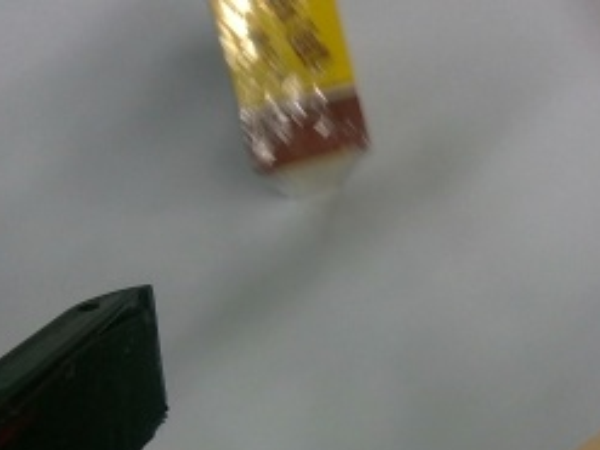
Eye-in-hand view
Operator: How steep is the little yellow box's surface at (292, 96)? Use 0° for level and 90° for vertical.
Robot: 2 degrees
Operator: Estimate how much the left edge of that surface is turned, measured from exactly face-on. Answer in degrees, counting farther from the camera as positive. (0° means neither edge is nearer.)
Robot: 6
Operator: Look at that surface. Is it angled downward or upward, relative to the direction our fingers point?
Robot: Upward
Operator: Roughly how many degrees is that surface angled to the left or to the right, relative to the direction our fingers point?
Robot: 1 degree to the right
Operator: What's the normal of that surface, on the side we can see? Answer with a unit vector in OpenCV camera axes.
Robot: (-0.10, 0.01, -0.99)
